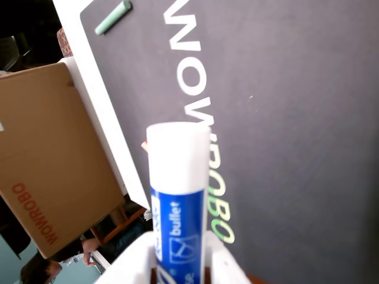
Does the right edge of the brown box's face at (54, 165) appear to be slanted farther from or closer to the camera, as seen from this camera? Farther from the camera.
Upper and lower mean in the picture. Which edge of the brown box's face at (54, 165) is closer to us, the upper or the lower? The upper edge.
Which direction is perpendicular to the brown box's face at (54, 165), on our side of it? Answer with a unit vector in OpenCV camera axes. [0.73, 0.10, -0.68]
